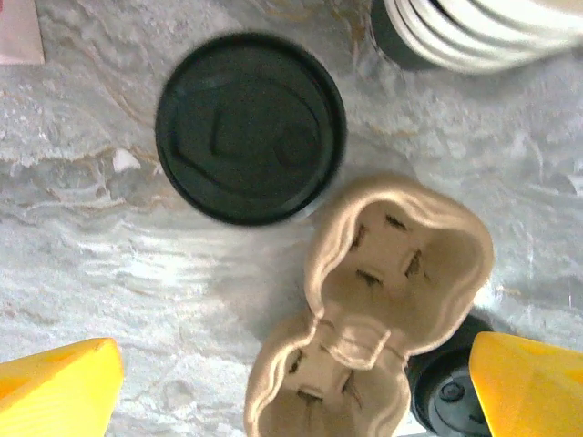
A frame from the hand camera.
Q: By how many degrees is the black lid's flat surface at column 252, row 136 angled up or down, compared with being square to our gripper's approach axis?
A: 11° up
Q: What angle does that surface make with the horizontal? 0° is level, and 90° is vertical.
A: 2°
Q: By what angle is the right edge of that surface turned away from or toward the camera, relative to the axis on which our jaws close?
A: 0°
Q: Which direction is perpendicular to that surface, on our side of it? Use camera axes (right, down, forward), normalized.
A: (0.00, 0.24, -0.97)
